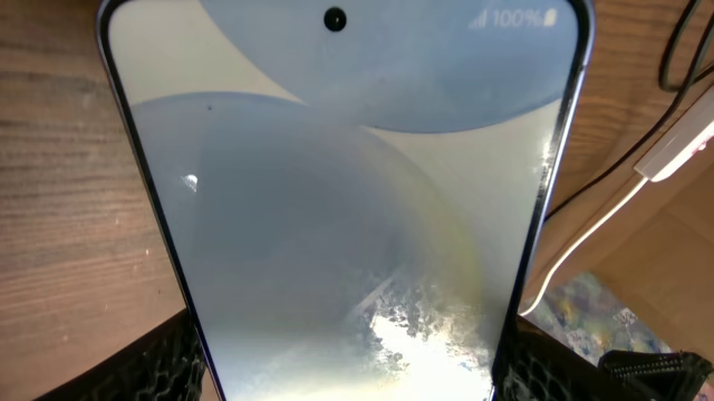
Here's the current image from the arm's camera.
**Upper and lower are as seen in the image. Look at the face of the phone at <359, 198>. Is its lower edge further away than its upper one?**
yes

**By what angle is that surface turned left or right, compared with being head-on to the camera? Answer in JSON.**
{"direction": "left", "degrees": 2}

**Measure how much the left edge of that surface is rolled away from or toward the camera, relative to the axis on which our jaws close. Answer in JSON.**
{"direction": "away", "degrees": 2}

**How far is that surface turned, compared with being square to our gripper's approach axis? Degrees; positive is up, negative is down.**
-3

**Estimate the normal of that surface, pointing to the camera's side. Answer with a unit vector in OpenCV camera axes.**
[-0.04, 0.48, -0.88]

